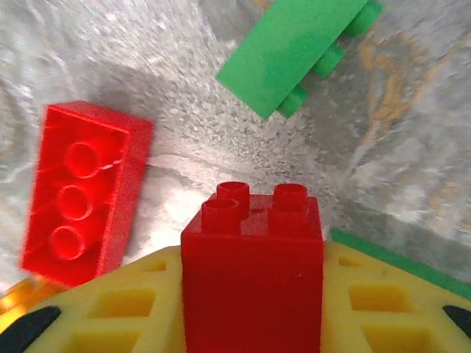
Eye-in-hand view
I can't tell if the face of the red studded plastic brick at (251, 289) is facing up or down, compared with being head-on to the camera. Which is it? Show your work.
Normal (right, down, forward): x=-0.16, y=0.35, z=-0.92
Result: Down.
